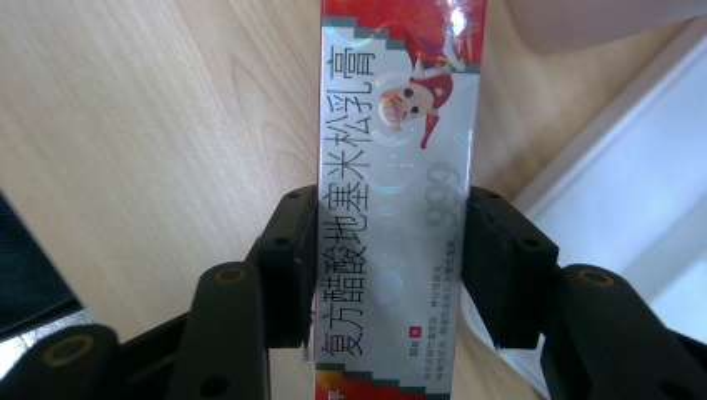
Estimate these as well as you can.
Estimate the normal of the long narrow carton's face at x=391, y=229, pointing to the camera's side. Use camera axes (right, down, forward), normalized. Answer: [0.00, 0.12, -0.99]
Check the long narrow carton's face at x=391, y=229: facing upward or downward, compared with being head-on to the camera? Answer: downward
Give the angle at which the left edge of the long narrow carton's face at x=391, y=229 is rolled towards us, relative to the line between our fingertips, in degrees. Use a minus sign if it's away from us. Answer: -1
